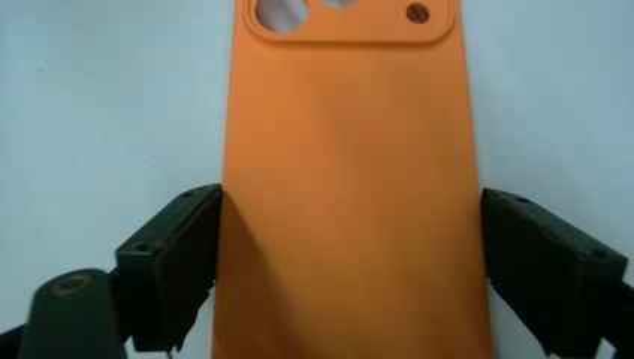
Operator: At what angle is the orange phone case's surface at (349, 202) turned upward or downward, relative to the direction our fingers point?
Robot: upward by 29°
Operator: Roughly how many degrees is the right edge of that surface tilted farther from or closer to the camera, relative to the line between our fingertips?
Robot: closer to the camera by 1°
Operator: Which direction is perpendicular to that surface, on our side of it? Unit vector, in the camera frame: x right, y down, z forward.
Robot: [-0.02, -0.18, -0.98]
